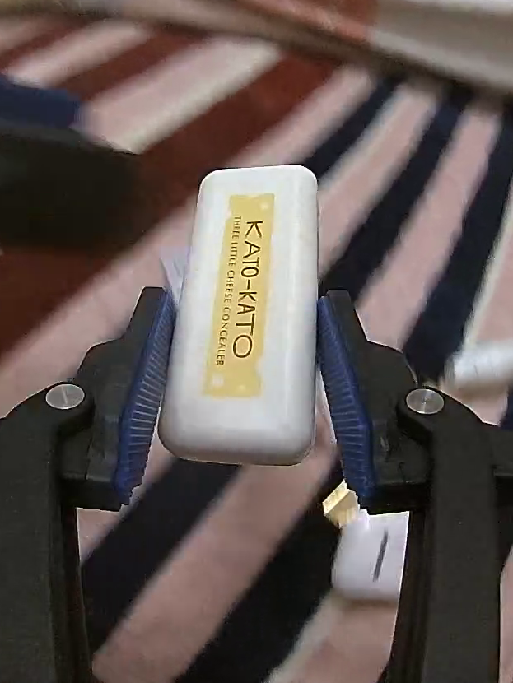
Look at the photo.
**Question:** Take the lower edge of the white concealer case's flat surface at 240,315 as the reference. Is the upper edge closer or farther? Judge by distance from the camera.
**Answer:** Farther

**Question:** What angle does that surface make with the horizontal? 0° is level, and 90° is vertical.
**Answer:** 17°

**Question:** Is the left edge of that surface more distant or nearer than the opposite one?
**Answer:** More distant

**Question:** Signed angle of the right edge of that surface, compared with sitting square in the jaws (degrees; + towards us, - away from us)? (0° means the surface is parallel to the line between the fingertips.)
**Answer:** 9

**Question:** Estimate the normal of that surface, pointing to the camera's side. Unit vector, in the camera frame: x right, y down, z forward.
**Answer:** (-0.11, -0.30, -0.95)

